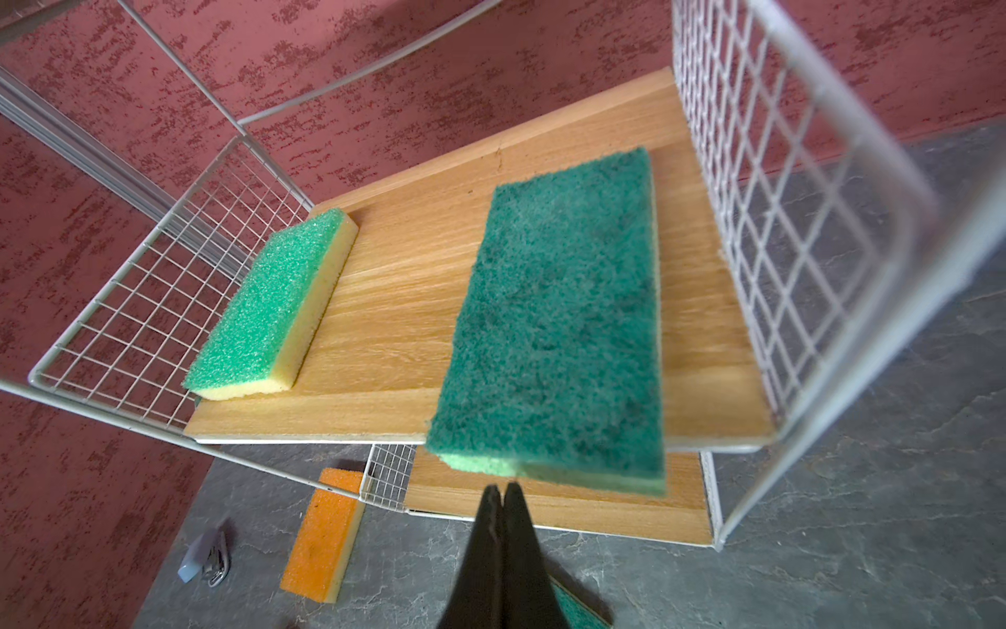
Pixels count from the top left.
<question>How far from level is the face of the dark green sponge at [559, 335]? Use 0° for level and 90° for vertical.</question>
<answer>2°</answer>
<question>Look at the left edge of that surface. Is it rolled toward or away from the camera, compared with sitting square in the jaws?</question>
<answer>Away</answer>
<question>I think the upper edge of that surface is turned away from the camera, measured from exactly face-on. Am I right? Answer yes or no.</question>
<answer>Yes</answer>
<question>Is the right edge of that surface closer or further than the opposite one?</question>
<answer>Closer</answer>
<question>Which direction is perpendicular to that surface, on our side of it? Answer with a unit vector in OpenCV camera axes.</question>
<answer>[-0.40, -0.56, -0.73]</answer>
